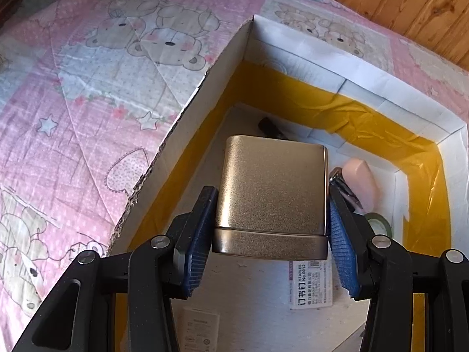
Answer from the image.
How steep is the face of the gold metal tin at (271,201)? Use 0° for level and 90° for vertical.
12 degrees

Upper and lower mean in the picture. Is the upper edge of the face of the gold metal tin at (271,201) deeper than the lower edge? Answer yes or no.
yes

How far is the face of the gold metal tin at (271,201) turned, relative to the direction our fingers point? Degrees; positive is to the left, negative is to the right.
-3

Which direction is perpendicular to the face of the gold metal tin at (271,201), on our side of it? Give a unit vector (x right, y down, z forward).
[-0.07, -0.27, -0.96]

